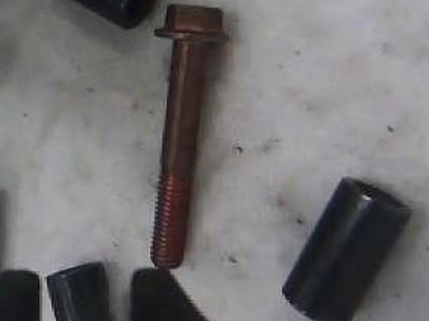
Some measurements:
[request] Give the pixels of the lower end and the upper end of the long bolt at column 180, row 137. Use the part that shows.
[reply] column 168, row 268 and column 193, row 6
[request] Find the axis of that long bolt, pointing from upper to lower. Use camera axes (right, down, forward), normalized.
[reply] x=-0.10, y=0.97, z=0.21
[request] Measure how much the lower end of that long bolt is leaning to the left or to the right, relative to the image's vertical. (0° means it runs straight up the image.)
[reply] To the left by 5°
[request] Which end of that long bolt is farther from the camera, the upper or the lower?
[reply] The lower end
